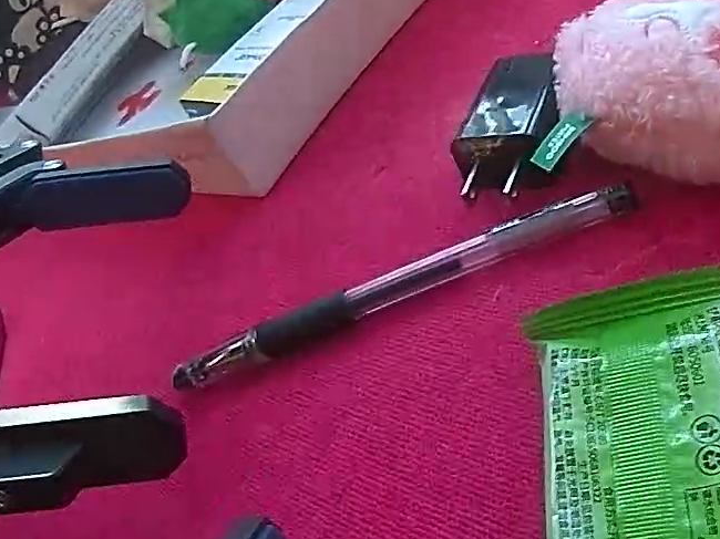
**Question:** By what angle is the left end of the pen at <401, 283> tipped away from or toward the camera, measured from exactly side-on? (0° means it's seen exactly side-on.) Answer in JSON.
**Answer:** {"direction": "away", "degrees": 14}

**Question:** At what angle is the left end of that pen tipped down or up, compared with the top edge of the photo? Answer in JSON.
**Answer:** {"direction": "down", "degrees": 23}

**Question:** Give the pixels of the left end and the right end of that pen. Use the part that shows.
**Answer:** <174, 385> and <633, 191>

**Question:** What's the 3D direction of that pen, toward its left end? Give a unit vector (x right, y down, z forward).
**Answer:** [-0.89, 0.38, 0.26]

